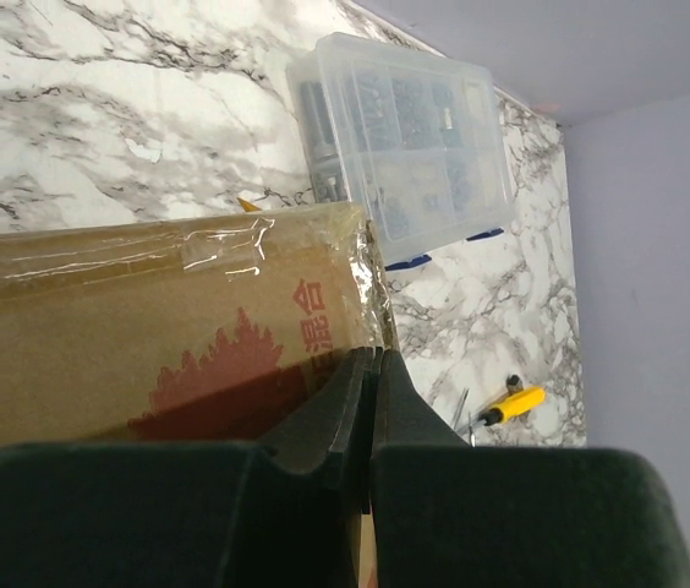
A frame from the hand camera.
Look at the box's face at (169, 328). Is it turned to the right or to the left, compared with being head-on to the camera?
Right.

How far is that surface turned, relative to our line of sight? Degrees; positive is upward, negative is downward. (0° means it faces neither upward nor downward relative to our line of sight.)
1

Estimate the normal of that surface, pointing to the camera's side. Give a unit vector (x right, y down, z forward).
[0.70, -0.07, -0.72]

